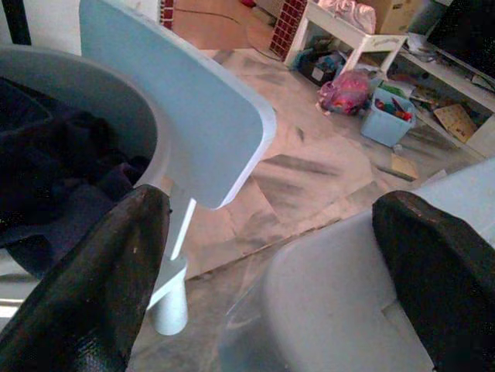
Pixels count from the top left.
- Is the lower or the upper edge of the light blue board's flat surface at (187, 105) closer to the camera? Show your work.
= Normal (right, down, forward): [-0.56, 0.32, -0.76]
Result: The upper edge
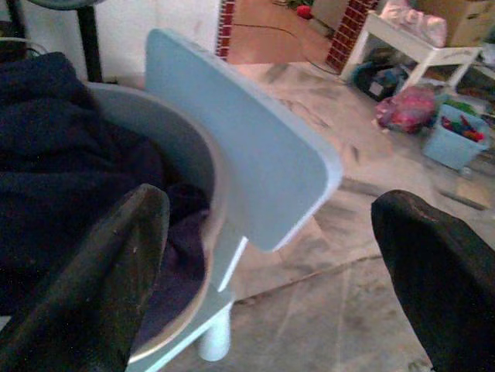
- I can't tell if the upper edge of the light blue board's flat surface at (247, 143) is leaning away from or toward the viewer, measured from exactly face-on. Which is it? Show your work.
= Normal (right, down, forward): [-0.68, 0.28, -0.68]
Result: Toward the viewer
